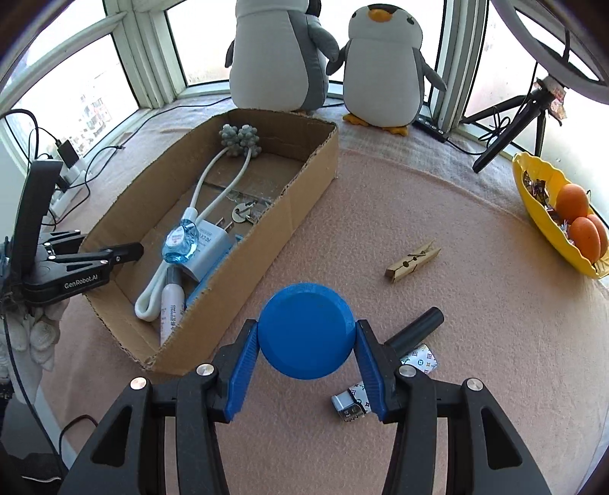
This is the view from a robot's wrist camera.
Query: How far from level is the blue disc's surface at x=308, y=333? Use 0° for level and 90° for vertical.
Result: 21 deg
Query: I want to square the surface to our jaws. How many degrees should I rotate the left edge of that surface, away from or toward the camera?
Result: turn it toward the camera by 1 deg
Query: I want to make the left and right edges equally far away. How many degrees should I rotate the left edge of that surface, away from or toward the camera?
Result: 0 deg
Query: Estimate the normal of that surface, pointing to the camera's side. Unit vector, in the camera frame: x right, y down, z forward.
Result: (-0.02, -0.19, -0.98)
